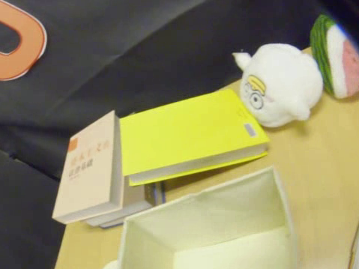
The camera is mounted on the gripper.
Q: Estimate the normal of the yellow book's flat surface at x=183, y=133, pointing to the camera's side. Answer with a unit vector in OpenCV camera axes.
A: (-0.17, -0.70, -0.70)
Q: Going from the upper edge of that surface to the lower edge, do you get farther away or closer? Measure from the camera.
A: Closer.
